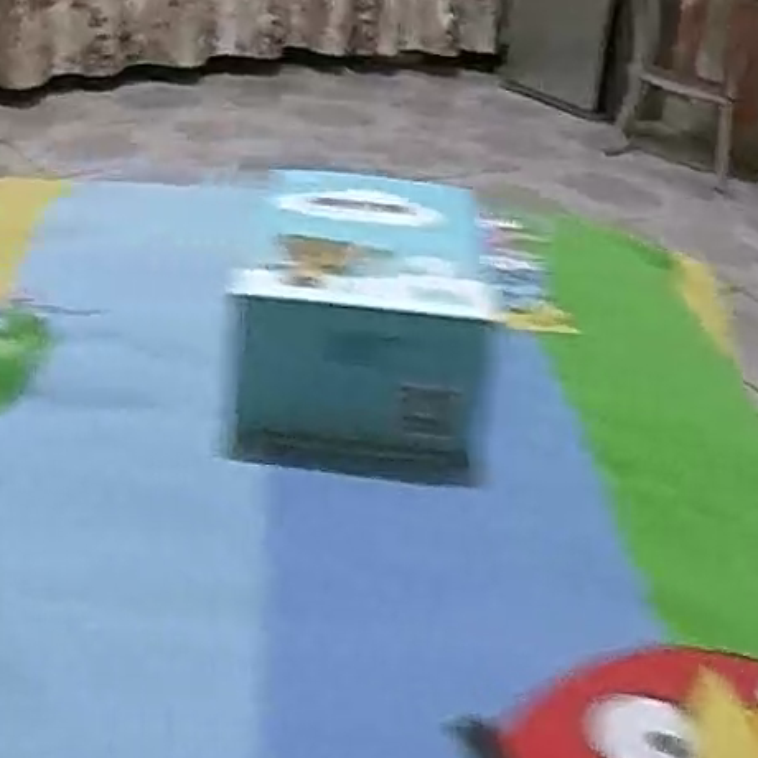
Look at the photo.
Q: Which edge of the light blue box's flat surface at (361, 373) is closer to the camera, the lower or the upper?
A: upper
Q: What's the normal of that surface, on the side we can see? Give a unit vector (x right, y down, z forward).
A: x=-0.01, y=0.43, z=-0.90
